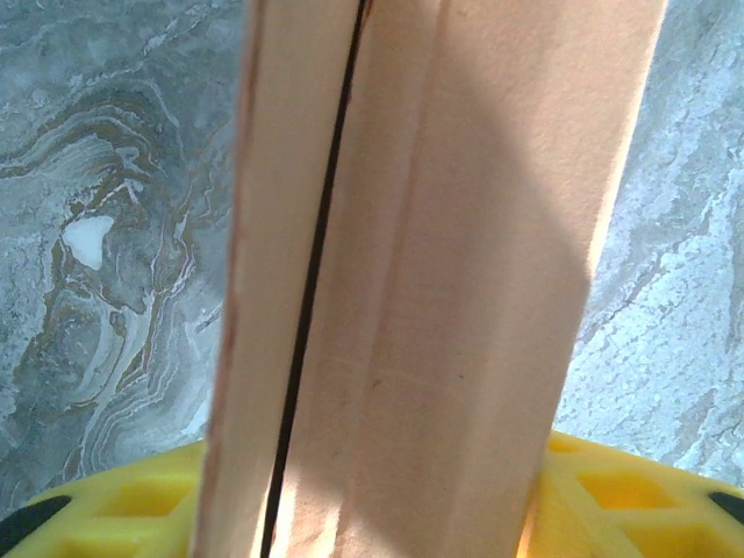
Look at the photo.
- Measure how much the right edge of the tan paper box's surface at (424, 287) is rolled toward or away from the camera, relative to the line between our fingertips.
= toward by 7 degrees
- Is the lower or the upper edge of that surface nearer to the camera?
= upper
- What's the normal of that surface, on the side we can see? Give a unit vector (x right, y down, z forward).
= x=-0.14, y=0.16, z=-0.98
